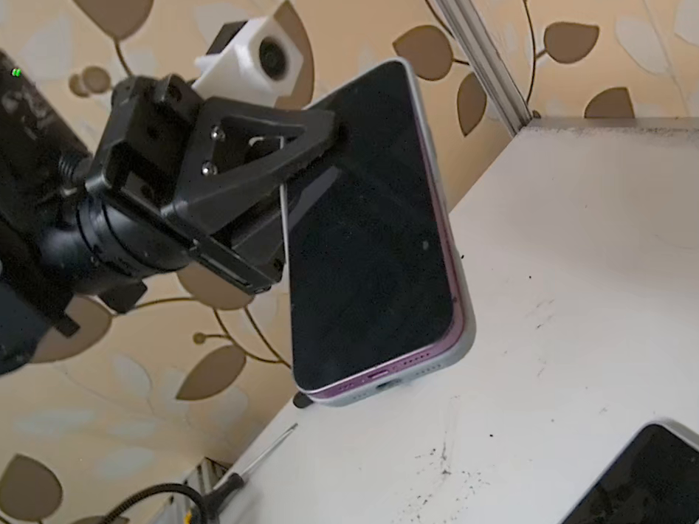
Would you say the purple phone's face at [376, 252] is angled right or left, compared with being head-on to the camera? left
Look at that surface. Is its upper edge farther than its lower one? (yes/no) yes
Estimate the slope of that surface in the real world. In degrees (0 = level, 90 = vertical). 21 deg
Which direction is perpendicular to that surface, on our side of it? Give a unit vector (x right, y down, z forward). (-0.54, -0.50, -0.68)
